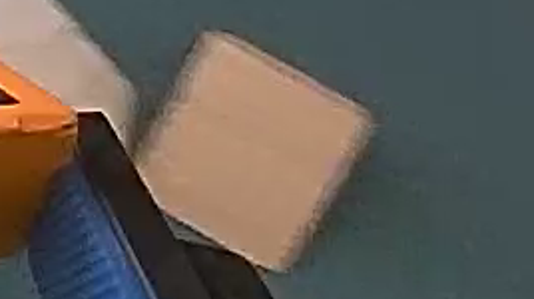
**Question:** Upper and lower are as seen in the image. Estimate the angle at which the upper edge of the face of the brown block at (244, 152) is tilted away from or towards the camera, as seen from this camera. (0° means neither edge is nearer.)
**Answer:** Towards by 6 degrees

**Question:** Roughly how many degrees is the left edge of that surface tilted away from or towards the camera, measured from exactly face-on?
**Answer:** Away by 4 degrees

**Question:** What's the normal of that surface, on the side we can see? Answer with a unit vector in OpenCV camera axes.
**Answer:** [-0.05, 0.10, -0.99]

